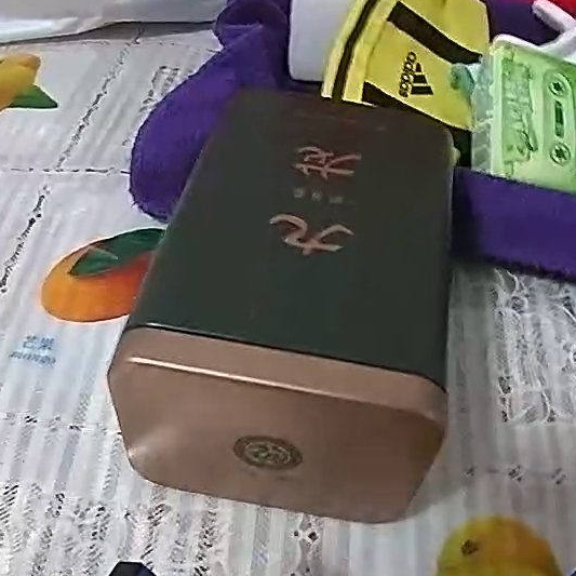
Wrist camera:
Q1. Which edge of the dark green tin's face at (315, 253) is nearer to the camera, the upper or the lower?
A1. the lower edge

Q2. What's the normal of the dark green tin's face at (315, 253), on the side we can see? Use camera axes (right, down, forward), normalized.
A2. (0.06, -0.67, -0.74)

